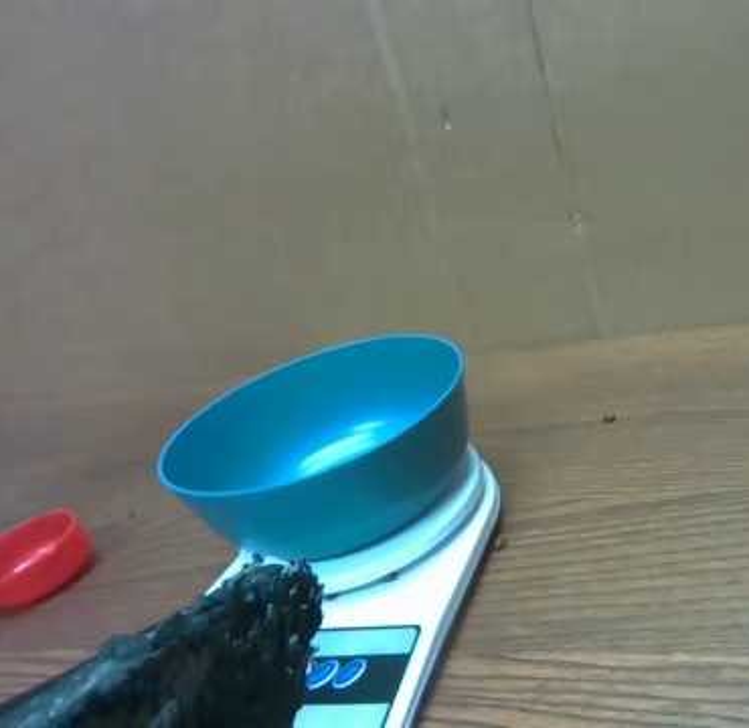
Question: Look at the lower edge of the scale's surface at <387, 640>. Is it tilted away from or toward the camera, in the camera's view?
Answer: toward

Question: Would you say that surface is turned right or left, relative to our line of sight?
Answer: left

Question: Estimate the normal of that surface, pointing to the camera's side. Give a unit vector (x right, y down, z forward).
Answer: [-0.35, -0.84, -0.42]

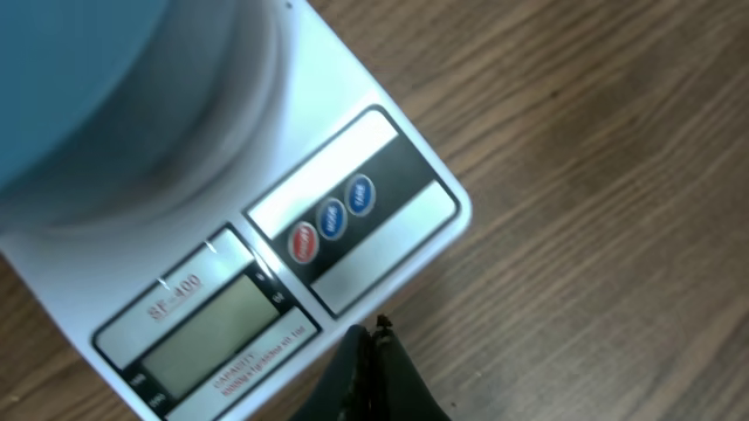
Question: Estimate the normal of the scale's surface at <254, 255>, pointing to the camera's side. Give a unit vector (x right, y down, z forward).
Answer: [0.08, -0.01, -1.00]

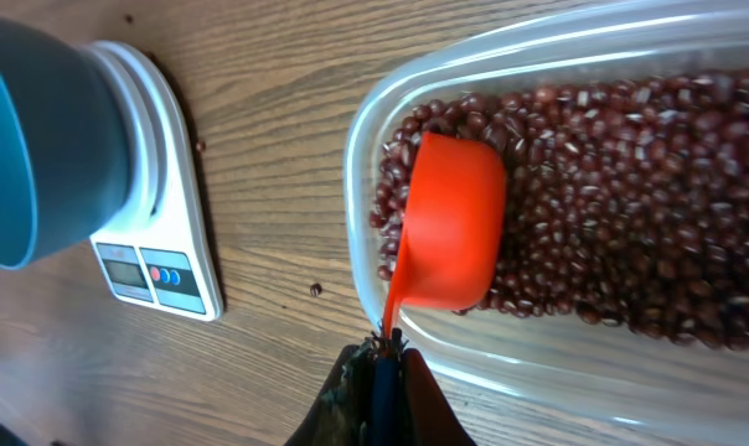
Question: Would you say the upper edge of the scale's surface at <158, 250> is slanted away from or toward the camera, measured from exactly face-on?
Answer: toward

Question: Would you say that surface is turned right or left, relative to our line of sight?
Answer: left

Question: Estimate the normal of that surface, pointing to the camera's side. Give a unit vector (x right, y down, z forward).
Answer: [-0.51, 0.31, -0.81]

